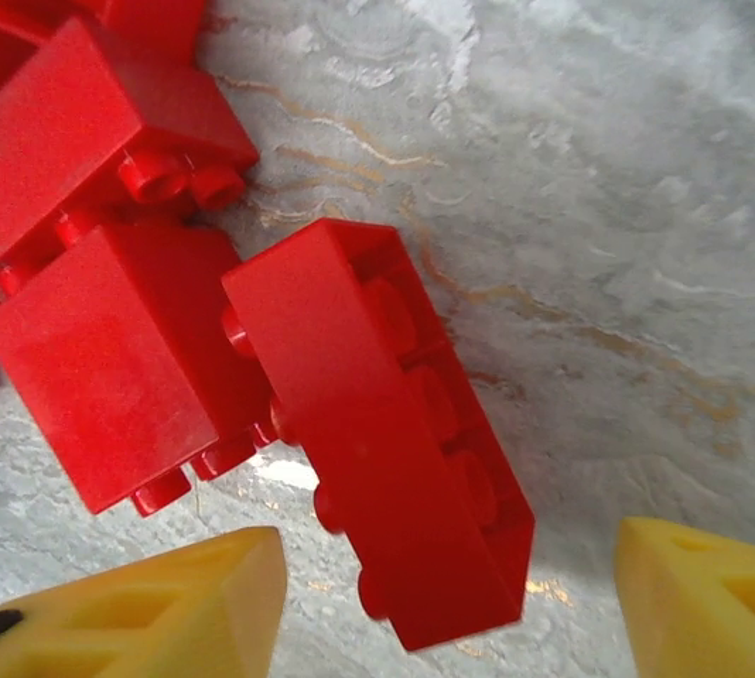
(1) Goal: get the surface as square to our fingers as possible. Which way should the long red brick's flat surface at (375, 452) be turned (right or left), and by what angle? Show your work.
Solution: Normal (right, down, forward): x=-0.30, y=0.13, z=-0.95
Fingers: x=0.10, y=-0.43, z=0.90
Result: Turn it right by 11°
